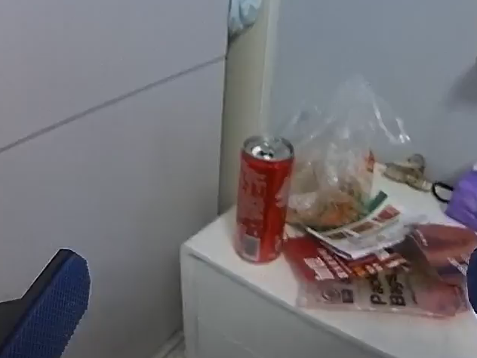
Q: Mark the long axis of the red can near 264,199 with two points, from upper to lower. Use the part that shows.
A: 273,136 and 255,262
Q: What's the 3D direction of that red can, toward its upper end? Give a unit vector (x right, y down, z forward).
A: x=0.10, y=-0.90, z=-0.43
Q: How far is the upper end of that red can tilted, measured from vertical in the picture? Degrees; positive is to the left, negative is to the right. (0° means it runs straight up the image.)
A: -8
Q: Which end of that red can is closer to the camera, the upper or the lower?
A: the upper end
